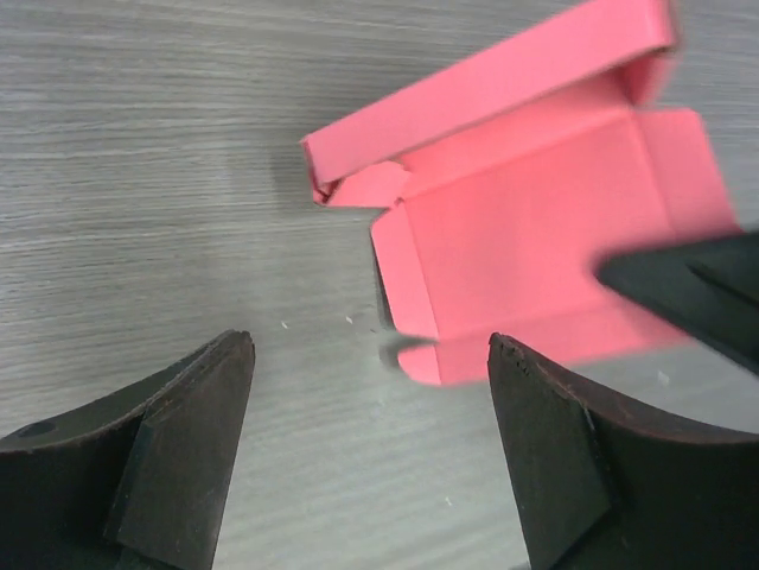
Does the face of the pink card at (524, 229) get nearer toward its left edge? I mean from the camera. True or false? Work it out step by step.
Normal (right, down, forward): x=-0.43, y=0.06, z=-0.90
Result: False.
